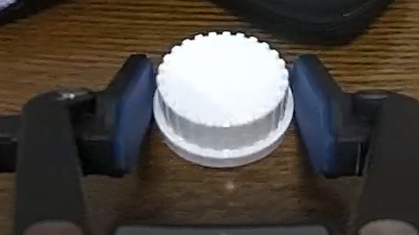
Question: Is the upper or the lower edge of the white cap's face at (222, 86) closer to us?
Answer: the lower edge

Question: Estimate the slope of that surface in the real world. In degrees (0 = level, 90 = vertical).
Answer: 4°

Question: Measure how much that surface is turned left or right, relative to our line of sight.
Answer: 2° left

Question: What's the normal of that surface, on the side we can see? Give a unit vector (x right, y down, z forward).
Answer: [-0.04, -0.55, -0.83]

